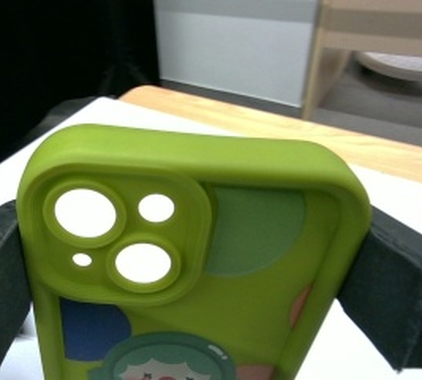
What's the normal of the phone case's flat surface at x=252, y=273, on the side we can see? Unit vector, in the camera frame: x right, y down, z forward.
x=0.14, y=0.46, z=-0.88

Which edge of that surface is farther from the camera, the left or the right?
The right edge

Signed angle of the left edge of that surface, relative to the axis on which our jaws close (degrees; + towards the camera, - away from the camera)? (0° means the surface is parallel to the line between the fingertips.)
-1

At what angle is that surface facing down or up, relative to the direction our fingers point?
9 degrees down

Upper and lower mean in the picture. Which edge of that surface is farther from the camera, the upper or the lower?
The lower edge

